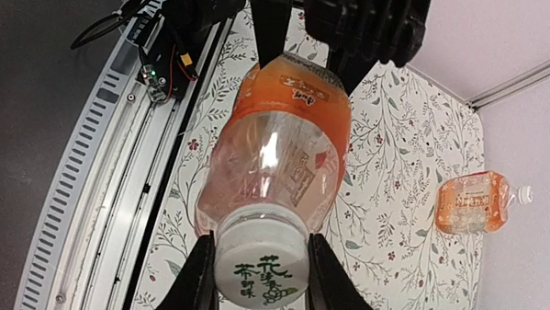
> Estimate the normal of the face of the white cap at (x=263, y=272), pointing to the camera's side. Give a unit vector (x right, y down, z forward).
(0.06, 0.33, -0.94)
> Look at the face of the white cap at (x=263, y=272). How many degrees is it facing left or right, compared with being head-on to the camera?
Right by 2 degrees
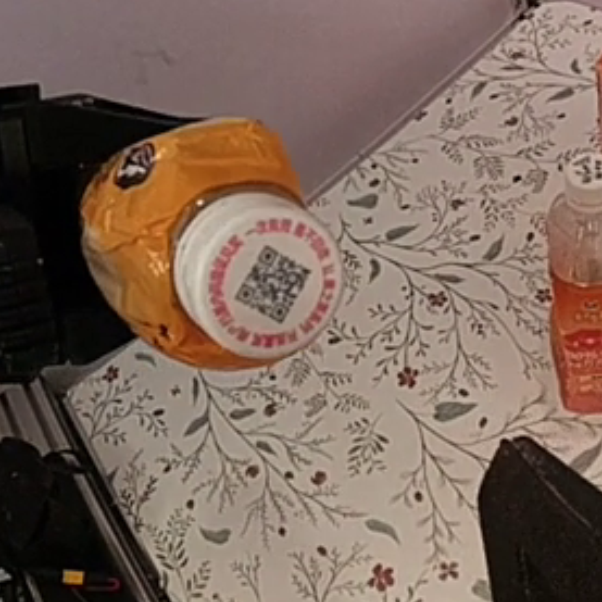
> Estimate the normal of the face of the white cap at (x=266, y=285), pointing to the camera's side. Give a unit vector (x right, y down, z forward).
(0.27, 0.22, -0.94)
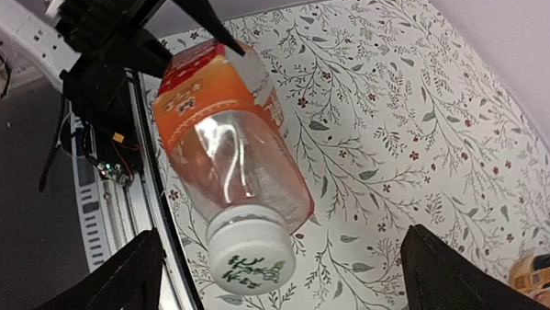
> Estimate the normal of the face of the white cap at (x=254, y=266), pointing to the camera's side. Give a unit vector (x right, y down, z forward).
(0.13, 0.51, -0.85)
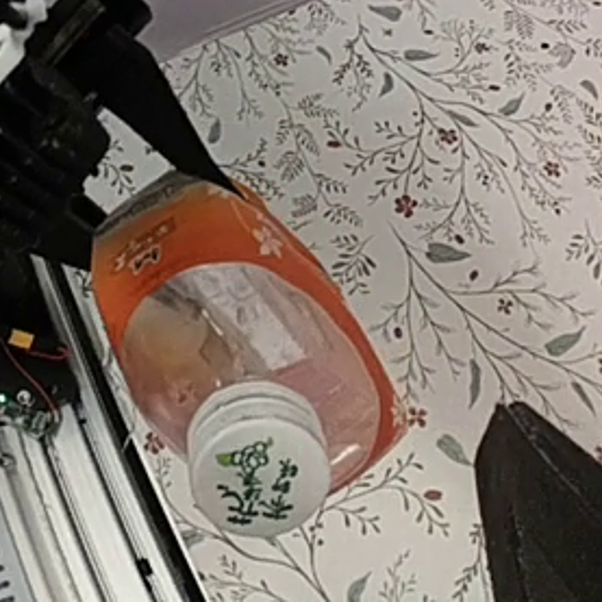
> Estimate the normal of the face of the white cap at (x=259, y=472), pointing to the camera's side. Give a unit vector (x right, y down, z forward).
(0.13, 0.13, -0.98)
